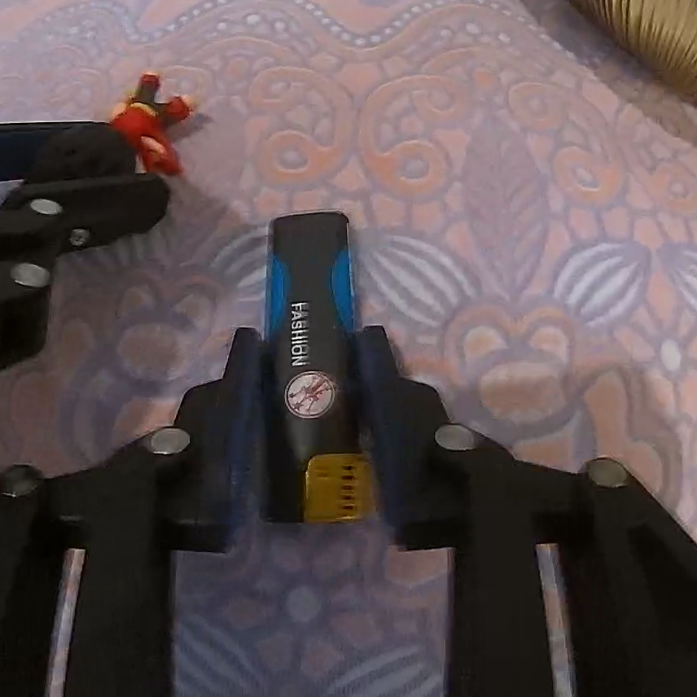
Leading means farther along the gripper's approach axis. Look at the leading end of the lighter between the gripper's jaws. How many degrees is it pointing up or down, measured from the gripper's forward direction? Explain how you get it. Ends: upper (304, 212); lower (319, 524)
Axis, lower to upper (right, down, forward): (-0.08, -0.95, 0.31)
Fingers: (-0.09, -0.50, 0.86)
Result: Up by 41 deg.
